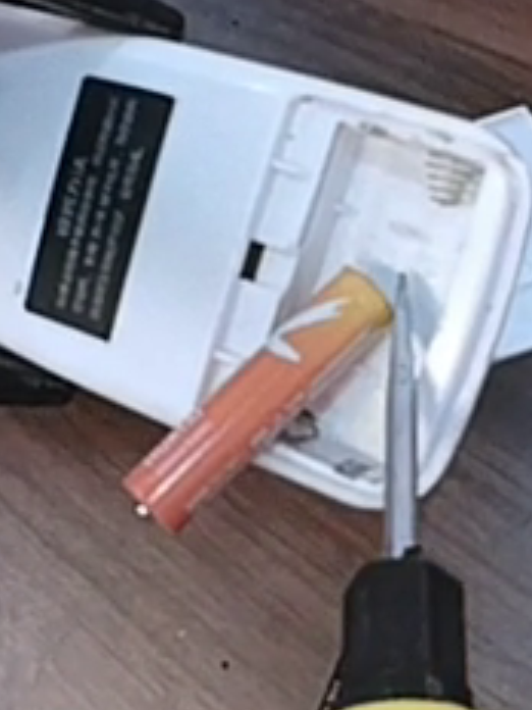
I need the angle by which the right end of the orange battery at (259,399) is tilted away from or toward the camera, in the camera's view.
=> away from the camera by 8 degrees
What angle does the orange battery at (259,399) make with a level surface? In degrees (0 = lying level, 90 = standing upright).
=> 10 degrees
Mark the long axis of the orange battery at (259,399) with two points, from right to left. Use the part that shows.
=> (378,287) and (141,512)
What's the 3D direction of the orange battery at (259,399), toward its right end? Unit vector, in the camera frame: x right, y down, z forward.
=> x=0.72, y=-0.67, z=0.18
